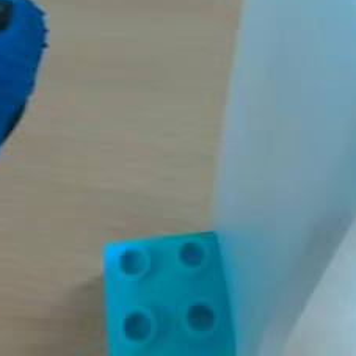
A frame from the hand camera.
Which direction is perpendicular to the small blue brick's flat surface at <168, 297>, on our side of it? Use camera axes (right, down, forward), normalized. x=-0.02, y=-0.43, z=-0.90
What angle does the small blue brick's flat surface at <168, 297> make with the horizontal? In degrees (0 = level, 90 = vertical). 5°
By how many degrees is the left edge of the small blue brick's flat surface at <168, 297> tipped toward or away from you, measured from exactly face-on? 2° away from me
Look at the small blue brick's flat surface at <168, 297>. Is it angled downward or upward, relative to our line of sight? Upward
